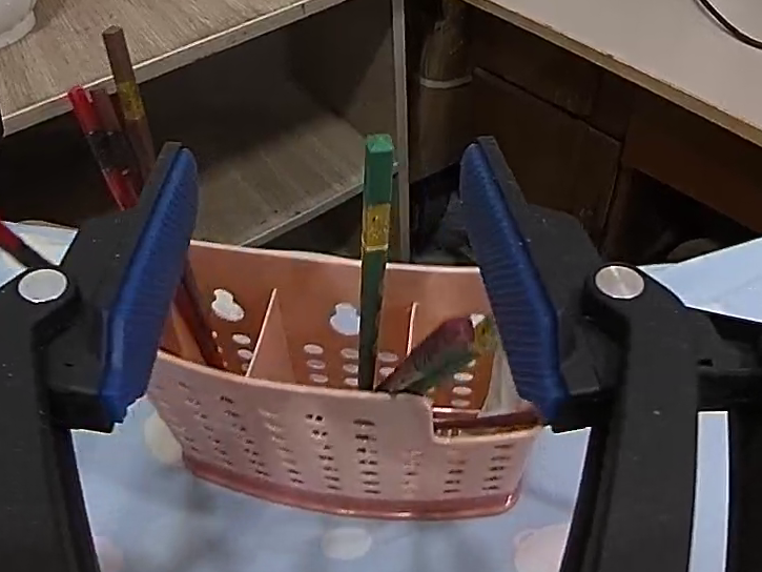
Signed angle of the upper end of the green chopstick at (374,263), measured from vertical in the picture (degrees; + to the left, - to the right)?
-4
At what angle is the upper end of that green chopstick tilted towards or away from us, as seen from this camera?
Towards by 52 degrees
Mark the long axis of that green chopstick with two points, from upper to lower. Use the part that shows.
(382,134) and (364,390)
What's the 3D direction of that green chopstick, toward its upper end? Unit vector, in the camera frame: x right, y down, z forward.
x=0.05, y=-0.63, z=-0.78
